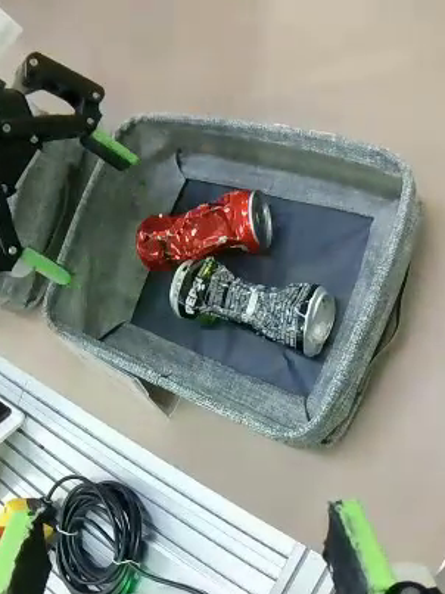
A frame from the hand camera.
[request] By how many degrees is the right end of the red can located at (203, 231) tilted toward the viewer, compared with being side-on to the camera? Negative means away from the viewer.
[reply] 28
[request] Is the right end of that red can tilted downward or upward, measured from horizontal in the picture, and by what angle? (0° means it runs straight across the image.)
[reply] 16 degrees upward.
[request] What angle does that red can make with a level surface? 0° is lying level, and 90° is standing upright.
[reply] 5 degrees.
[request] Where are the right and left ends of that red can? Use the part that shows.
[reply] (270, 212) and (137, 252)
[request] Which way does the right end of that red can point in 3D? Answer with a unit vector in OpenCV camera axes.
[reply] [0.86, -0.19, -0.47]
